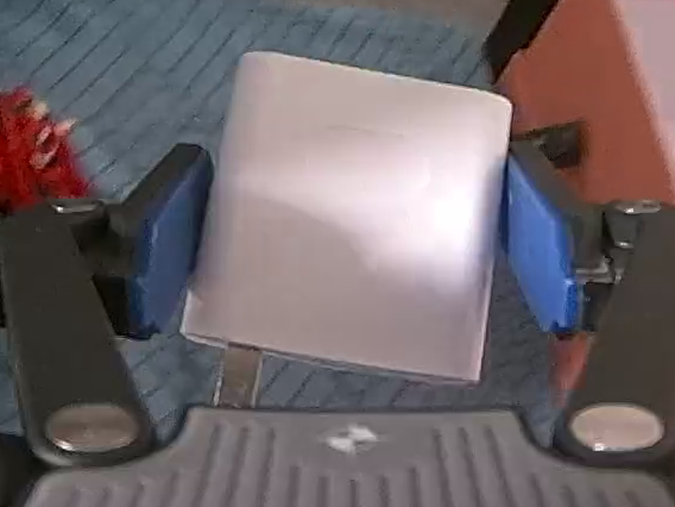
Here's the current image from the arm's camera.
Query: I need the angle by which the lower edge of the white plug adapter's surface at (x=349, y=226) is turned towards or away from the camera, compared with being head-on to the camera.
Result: 6° towards.
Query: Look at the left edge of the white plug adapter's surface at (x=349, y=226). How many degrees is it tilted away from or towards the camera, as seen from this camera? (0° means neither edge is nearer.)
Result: 1° towards.
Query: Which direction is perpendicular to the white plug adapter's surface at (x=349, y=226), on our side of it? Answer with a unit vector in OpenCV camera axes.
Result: x=0.01, y=-0.08, z=-1.00
